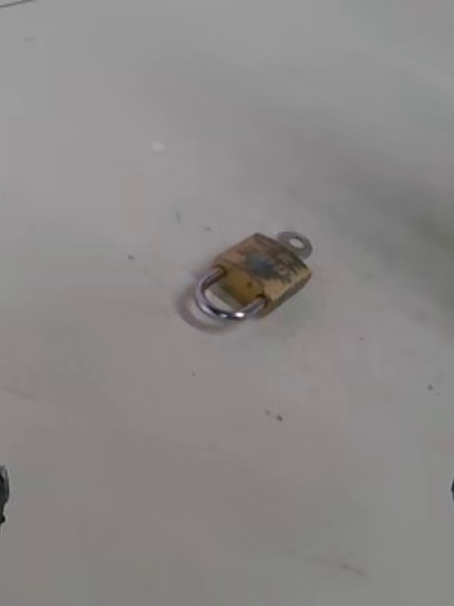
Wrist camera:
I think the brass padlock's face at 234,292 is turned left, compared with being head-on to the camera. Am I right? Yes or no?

no

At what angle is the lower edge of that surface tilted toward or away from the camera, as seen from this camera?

toward by 44 degrees

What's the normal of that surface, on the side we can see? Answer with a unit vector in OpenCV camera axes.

x=0.19, y=-0.67, z=-0.72

